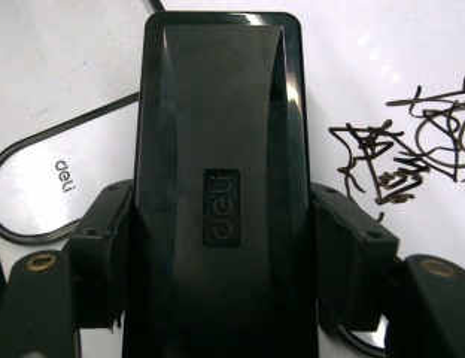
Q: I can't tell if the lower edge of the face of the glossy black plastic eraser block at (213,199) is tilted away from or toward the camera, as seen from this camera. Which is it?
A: Toward the camera
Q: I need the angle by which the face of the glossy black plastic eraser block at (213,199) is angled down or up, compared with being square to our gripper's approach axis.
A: Up by 33°
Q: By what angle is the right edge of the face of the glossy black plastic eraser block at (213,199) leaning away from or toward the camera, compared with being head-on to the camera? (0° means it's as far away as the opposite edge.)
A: Away from the camera by 3°
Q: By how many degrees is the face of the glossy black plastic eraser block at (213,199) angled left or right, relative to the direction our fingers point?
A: Left by 3°
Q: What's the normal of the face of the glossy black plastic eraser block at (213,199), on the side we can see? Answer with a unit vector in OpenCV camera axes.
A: [0.10, -0.26, -0.96]
